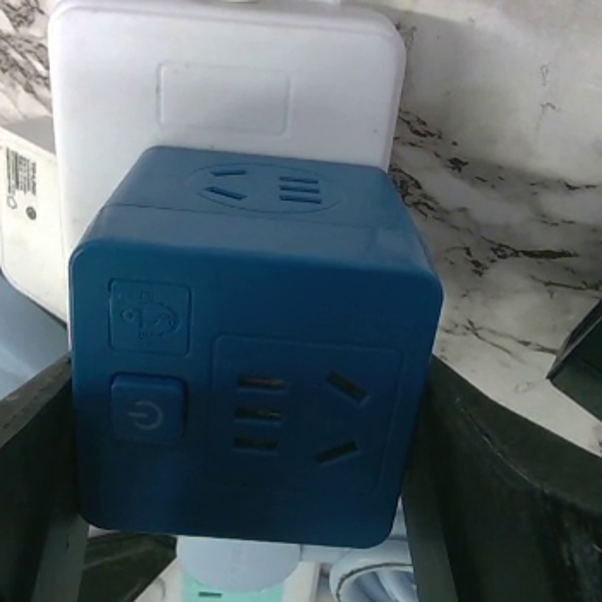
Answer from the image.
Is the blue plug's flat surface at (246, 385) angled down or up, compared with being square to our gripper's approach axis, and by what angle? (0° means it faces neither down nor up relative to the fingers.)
Up by 30 degrees.
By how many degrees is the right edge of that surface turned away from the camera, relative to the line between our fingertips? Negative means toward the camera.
-1
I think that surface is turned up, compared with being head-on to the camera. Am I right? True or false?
False.
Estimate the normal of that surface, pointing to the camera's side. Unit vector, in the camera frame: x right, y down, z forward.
[0.01, 0.38, -0.92]
